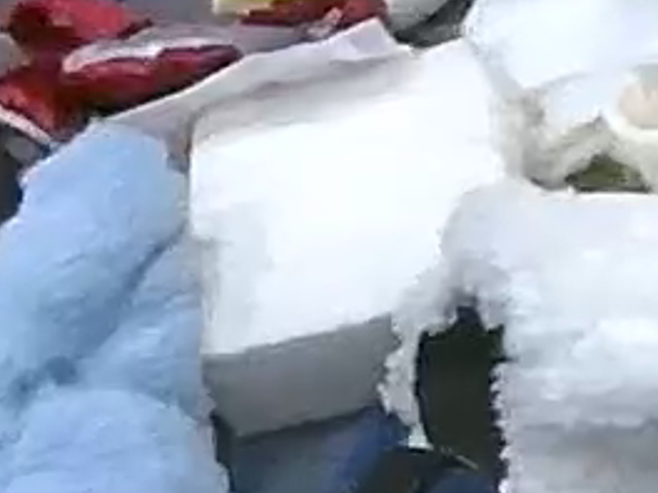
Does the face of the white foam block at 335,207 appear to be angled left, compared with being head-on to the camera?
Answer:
yes
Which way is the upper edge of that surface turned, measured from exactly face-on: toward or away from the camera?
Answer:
away
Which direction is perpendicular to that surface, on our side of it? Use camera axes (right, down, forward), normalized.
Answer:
x=-0.35, y=-0.62, z=-0.70
